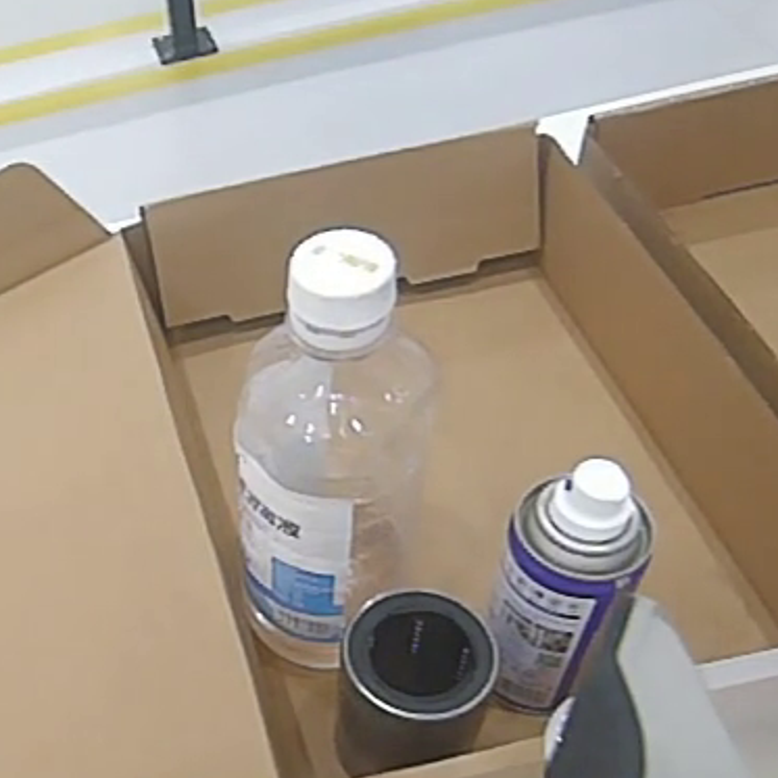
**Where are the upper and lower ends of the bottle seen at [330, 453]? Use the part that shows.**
[358, 230] and [302, 666]

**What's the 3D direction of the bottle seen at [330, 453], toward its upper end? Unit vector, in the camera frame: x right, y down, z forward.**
(0.12, -0.81, -0.57)

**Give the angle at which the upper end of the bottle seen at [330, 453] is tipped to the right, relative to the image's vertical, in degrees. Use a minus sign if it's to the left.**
7

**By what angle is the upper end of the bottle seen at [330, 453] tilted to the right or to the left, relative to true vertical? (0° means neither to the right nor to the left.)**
5 deg right.

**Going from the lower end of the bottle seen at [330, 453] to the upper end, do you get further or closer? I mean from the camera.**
Closer.

